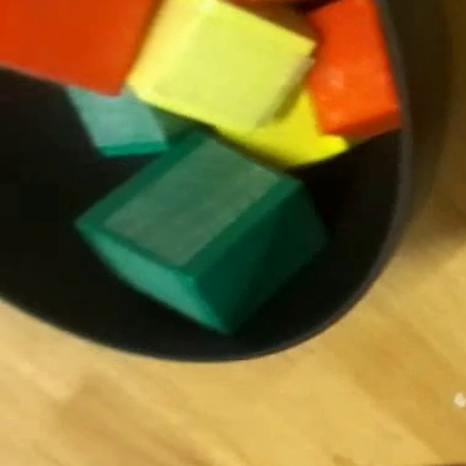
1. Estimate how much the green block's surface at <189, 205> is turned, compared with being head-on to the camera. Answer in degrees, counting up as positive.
41
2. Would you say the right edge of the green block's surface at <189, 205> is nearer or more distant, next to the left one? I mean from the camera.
Nearer
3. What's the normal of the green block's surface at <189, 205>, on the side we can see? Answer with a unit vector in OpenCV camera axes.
[-0.26, -0.60, -0.75]
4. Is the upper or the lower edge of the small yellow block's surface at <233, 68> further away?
The lower edge
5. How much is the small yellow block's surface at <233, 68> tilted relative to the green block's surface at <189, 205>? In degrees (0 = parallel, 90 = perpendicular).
82 degrees
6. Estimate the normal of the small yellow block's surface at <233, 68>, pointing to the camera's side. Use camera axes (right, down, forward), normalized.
[0.09, 0.67, -0.74]
